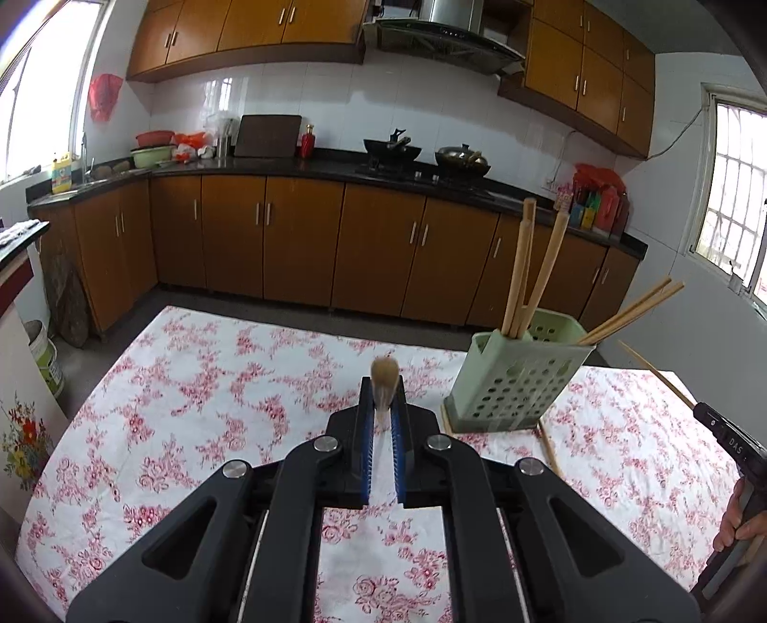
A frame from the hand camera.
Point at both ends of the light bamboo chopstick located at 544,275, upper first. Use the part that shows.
565,210 and 518,338
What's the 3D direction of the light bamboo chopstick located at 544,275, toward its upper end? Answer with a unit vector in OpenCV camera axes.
[-0.11, -0.62, -0.78]
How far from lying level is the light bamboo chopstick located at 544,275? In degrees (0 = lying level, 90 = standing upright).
64 deg
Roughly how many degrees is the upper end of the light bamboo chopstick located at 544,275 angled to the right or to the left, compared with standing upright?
to the left by 2 deg
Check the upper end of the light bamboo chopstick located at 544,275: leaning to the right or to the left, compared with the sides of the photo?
to the right
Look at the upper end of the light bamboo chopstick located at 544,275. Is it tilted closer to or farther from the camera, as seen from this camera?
closer to the camera
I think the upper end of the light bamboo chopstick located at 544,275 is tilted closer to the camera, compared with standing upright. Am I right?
yes
